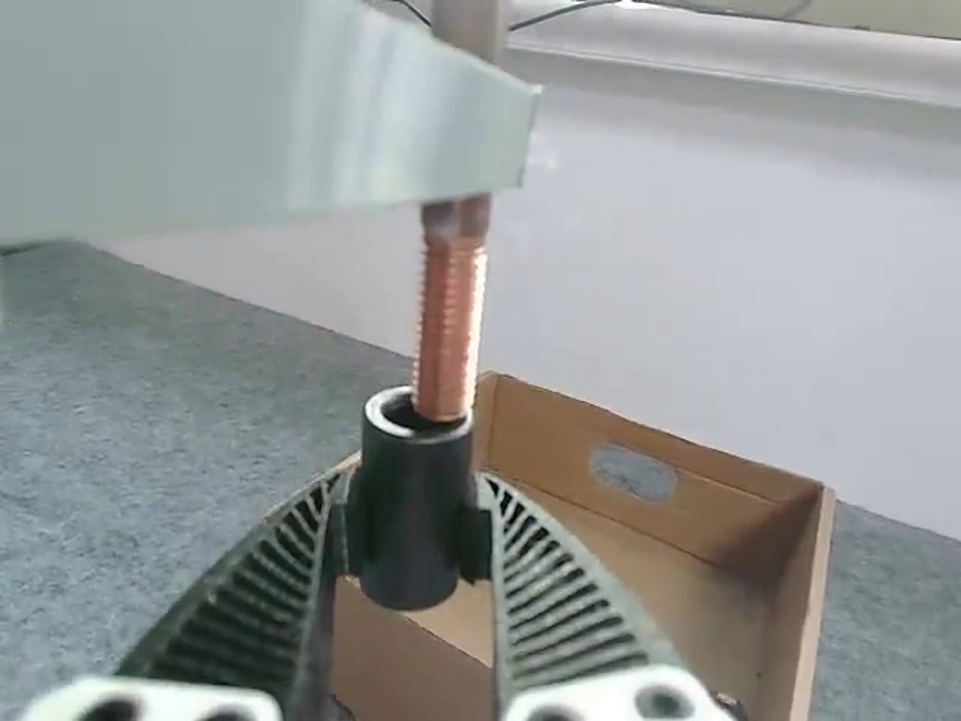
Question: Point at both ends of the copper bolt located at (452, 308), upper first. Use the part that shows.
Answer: (462, 192) and (442, 421)

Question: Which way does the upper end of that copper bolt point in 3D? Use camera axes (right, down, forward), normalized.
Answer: (0.10, -0.86, -0.50)

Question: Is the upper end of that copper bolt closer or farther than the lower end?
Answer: Closer

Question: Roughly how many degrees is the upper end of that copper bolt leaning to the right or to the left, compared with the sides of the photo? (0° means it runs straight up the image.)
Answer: 5 degrees right

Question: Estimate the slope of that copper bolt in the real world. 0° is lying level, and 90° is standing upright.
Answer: 83 degrees

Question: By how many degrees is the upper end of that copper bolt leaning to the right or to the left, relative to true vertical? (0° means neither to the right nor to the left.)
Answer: 2 degrees left

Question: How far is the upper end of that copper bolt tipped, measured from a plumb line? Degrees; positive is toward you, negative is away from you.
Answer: 7

